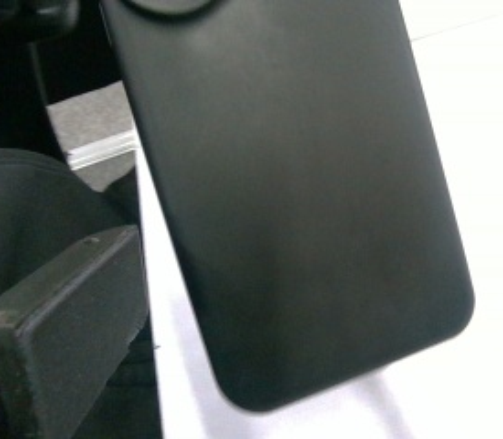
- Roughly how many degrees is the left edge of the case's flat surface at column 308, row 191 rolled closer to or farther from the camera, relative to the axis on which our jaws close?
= 8° closer
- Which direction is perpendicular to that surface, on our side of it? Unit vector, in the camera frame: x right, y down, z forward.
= (0.03, 0.00, -1.00)
